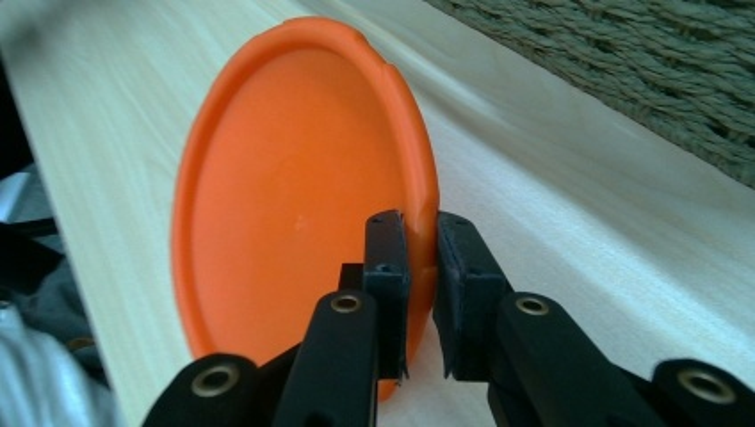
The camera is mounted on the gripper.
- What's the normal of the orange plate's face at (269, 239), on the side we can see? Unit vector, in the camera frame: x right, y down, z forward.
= (-0.39, -0.22, -0.89)
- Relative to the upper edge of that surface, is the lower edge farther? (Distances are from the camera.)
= No
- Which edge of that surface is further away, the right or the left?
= Left
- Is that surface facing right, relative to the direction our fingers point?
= No
